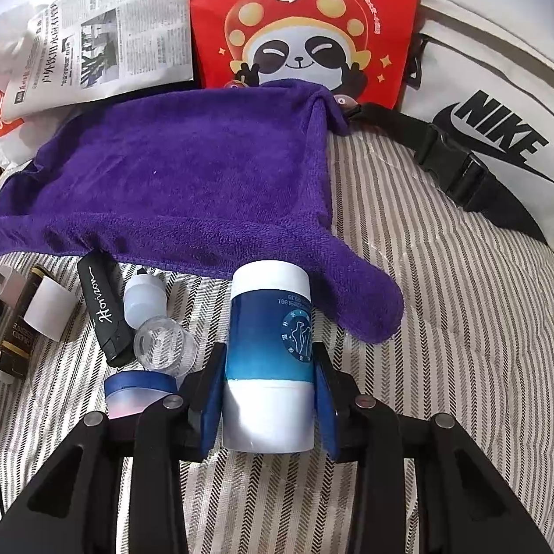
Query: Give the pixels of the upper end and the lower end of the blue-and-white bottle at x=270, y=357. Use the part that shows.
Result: x=269, y=260 and x=271, y=453
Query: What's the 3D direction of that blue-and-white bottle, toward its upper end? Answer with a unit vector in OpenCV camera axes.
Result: [-0.02, -0.90, 0.43]
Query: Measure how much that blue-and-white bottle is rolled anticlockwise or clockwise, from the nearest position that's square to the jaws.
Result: 1° anticlockwise
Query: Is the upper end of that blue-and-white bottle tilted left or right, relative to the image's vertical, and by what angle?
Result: 1° left
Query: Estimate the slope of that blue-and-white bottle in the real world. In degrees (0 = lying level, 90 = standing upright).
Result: 7°
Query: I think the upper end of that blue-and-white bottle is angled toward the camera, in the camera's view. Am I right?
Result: no
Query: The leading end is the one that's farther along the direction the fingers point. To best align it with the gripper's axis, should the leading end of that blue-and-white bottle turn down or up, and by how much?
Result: turn it 51° down
